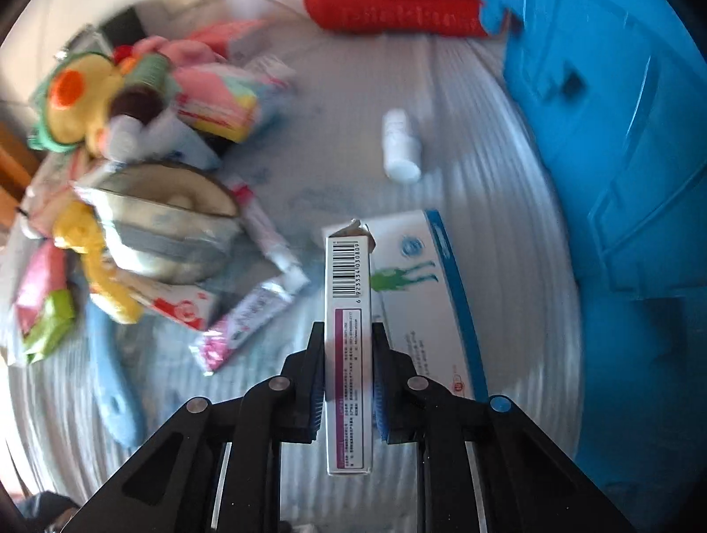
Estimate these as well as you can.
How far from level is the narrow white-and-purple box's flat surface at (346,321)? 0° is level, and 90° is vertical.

3°

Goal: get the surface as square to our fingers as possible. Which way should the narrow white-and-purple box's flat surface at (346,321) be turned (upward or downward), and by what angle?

turn it downward by 35°

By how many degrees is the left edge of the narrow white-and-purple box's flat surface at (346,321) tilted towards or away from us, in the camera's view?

away from us by 3°

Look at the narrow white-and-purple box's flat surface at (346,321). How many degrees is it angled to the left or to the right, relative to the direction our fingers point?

to the left by 3°

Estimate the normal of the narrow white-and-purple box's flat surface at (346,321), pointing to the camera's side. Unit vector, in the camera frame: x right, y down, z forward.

(-0.02, -0.32, -0.95)

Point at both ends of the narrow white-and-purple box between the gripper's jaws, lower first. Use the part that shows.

(348,475) and (346,225)

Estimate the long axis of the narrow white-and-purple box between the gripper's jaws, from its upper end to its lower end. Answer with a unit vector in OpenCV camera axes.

(0.02, 0.95, -0.33)

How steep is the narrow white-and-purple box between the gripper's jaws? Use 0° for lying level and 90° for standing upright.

1°

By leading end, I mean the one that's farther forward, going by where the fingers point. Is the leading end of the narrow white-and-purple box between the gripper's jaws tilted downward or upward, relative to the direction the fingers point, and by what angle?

upward by 55°

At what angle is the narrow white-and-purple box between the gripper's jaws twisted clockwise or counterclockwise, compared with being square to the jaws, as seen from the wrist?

counterclockwise by 1°

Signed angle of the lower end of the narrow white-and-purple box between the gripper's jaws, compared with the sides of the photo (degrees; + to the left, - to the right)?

-1

